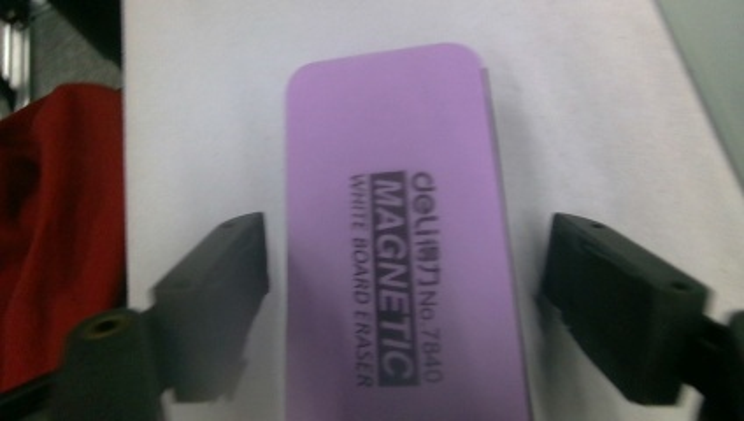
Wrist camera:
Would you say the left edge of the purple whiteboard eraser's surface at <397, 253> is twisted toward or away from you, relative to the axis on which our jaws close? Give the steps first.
Normal (right, down, forward): (-0.18, -0.21, -0.96)
Line between the fingertips: (1.00, 0.01, 0.01)
Result: away
